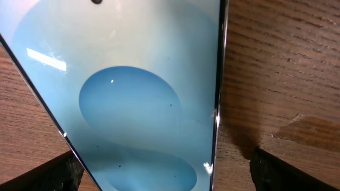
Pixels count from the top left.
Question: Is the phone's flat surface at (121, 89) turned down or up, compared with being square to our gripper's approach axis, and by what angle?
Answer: 4° down

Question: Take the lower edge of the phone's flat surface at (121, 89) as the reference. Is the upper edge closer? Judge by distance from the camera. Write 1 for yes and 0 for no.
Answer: 1

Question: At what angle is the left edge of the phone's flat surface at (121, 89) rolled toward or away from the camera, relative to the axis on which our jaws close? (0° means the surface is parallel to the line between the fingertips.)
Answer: 0°

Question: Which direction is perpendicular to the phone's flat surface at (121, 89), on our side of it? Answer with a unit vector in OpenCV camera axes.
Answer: x=-0.01, y=0.51, z=-0.86

